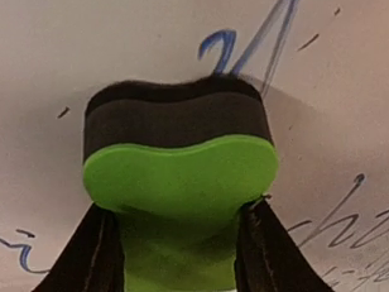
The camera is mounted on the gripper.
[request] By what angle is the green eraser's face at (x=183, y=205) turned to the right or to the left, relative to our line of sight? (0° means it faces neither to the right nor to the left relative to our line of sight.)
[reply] to the right by 5°
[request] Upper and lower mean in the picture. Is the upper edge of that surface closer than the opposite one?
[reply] yes
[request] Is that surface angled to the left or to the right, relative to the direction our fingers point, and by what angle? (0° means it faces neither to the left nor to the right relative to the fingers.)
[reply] to the right by 2°
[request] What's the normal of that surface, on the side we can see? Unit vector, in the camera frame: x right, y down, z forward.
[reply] x=0.08, y=0.65, z=-0.76
